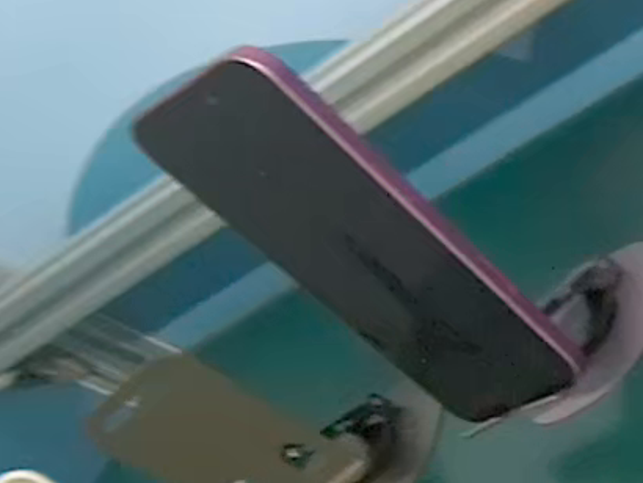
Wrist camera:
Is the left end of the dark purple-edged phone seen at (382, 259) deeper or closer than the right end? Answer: closer
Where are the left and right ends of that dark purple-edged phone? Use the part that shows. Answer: (183, 83) and (549, 407)
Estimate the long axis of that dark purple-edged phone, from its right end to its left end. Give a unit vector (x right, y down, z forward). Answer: [-0.70, -0.70, -0.12]
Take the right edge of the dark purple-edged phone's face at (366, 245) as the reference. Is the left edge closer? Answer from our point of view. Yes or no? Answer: no
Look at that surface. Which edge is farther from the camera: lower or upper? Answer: lower
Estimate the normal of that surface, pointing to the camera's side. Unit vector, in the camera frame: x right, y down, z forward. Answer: [-0.51, 0.62, -0.59]
